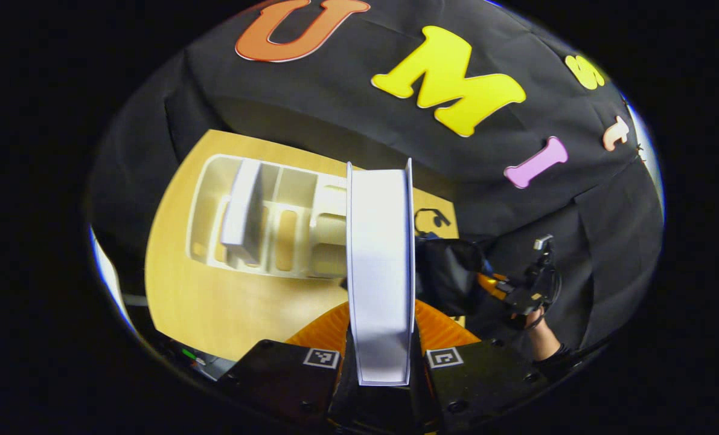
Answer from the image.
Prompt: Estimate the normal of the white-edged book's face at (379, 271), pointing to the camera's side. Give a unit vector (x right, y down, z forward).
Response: [-0.09, -0.16, -0.98]

